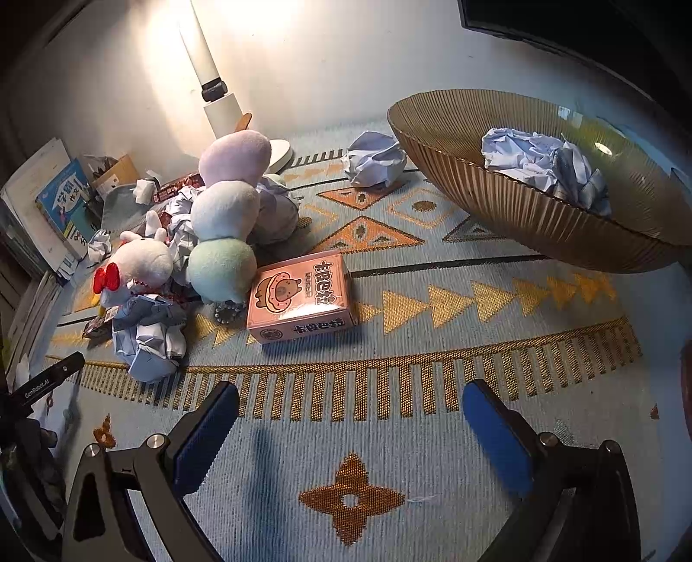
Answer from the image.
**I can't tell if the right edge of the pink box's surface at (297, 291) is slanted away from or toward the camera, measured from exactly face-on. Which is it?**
Toward.

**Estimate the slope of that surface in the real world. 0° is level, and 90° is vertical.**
0 degrees.

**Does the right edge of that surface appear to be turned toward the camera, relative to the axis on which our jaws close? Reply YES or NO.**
YES

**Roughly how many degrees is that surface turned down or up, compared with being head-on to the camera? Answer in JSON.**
{"direction": "up", "degrees": 40}

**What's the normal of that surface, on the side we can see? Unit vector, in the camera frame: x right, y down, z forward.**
x=-0.19, y=-0.63, z=-0.75

